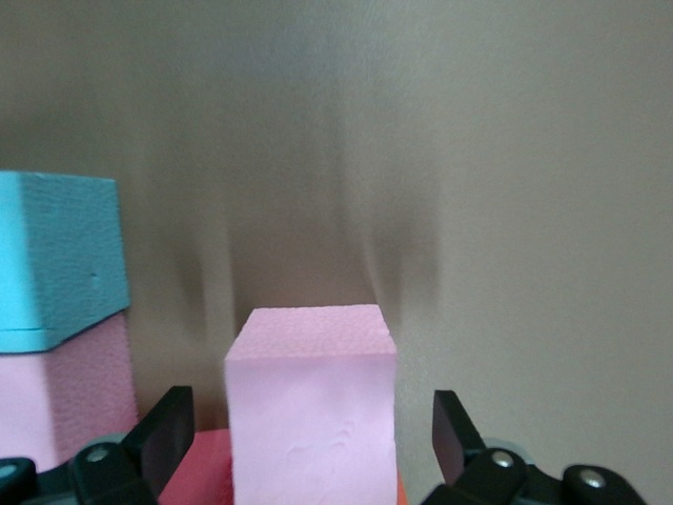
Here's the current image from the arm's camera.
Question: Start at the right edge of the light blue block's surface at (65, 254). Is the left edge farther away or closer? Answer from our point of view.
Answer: closer

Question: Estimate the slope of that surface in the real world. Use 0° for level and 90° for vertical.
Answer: 89°

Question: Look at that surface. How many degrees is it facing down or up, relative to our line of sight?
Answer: 5° up

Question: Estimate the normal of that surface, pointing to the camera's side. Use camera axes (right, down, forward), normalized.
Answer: x=1.00, y=-0.05, z=-0.01

